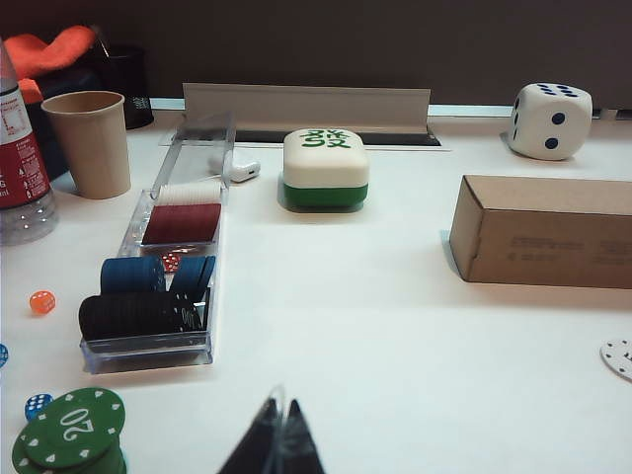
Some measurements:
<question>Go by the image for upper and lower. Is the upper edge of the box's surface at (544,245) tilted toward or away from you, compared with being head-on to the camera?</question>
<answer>toward</answer>
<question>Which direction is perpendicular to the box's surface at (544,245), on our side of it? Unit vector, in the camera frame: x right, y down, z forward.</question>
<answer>(-0.05, 0.47, -0.88)</answer>
